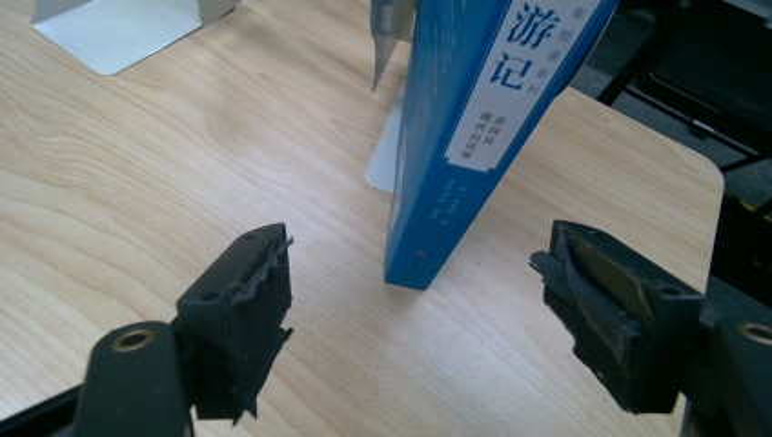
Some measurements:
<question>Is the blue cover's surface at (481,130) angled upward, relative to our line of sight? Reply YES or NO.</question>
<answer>NO</answer>
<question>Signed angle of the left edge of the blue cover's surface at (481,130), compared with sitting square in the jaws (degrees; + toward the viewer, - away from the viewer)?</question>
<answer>-11</answer>
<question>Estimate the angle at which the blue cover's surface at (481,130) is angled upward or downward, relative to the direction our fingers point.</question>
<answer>downward by 39°</answer>
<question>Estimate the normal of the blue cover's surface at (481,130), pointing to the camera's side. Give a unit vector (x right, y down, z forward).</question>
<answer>(-0.18, 0.83, -0.53)</answer>
